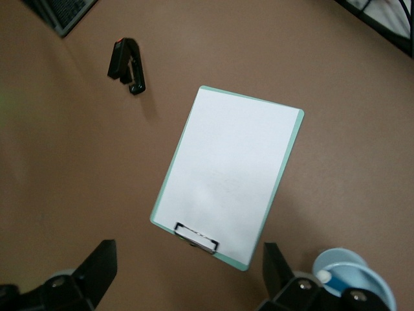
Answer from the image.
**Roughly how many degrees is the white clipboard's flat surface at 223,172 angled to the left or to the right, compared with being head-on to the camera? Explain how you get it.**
Normal (right, down, forward): (-0.36, -0.17, -0.92)
Result: left by 18°

